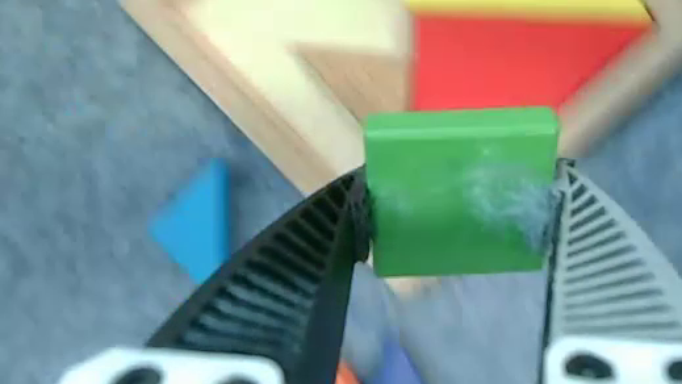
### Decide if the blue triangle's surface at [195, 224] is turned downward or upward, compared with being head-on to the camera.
downward

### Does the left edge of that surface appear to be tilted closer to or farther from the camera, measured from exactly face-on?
farther from the camera

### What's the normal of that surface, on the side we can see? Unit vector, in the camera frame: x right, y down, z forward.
x=-0.19, y=0.33, z=-0.92

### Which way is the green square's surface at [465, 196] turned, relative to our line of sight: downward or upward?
downward

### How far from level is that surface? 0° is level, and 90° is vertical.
13 degrees

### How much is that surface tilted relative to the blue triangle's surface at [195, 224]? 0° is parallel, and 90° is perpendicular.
12 degrees

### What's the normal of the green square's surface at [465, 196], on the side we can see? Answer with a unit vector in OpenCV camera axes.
x=-0.14, y=0.52, z=-0.84

